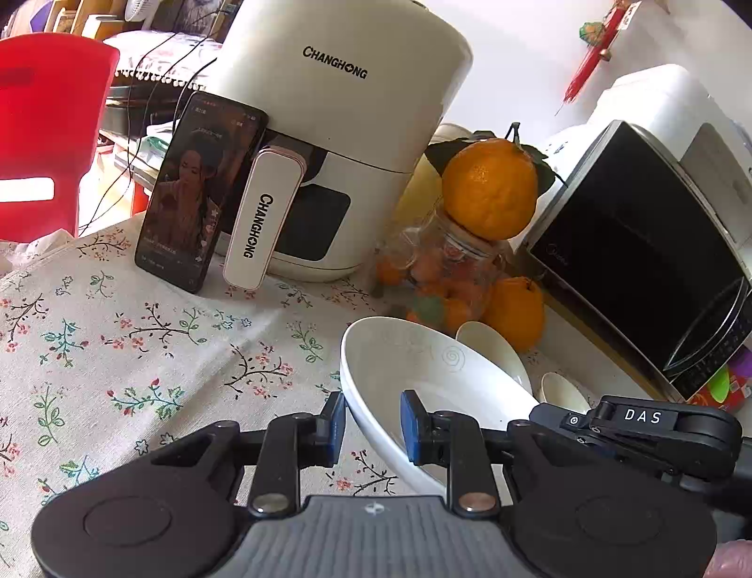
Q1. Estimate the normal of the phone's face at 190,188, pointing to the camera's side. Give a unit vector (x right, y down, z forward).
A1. [0.05, 0.28, -0.96]

